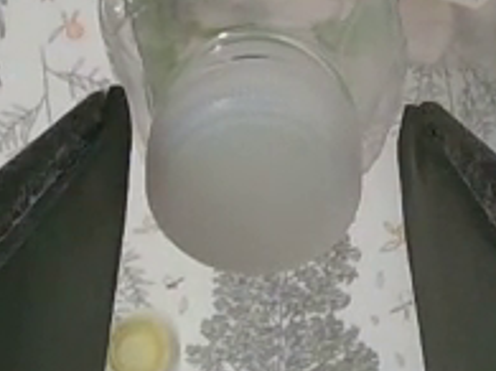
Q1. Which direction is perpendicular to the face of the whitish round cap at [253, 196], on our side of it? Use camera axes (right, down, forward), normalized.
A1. (-0.01, 0.54, -0.84)

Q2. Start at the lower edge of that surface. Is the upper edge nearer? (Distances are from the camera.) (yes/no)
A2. yes

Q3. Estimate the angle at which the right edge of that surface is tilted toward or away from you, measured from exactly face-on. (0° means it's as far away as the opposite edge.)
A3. 0 degrees

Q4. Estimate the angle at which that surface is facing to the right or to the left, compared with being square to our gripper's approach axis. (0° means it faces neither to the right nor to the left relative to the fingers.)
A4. 1 degree right

